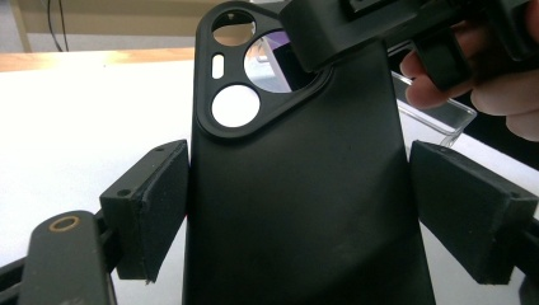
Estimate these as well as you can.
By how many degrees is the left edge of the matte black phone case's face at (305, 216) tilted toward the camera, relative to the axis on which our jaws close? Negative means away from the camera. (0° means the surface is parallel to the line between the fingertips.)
-3
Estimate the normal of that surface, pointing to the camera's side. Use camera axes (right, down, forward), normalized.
(-0.06, -0.22, -0.97)
